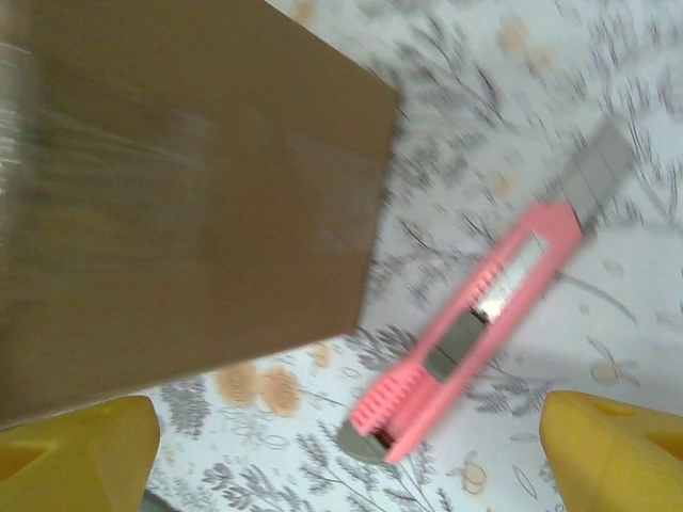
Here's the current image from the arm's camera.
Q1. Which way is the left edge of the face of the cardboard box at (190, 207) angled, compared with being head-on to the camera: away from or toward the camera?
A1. Toward

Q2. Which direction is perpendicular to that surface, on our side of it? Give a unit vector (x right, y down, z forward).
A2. (0.80, 0.19, -0.57)

